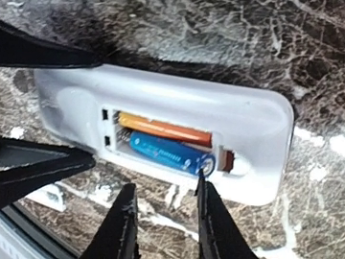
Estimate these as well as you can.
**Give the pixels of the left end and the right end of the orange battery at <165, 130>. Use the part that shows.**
<118, 118> and <212, 140>

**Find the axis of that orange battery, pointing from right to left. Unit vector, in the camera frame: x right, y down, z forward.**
[-0.88, -0.20, 0.43]

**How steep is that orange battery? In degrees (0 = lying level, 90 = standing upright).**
2°

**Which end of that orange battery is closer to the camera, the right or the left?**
right

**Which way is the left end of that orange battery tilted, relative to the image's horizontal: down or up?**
up

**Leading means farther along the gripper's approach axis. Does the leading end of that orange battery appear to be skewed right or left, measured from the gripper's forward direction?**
left

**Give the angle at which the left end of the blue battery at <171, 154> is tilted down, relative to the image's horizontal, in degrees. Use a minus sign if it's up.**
-20

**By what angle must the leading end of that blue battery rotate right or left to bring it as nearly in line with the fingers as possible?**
turn it 57° right

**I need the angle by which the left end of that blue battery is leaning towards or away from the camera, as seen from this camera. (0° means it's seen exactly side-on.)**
27° away

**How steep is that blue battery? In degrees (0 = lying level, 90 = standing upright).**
7°

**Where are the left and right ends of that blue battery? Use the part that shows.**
<129, 138> and <214, 168>

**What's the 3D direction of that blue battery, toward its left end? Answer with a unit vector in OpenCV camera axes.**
[-0.84, -0.27, 0.47]

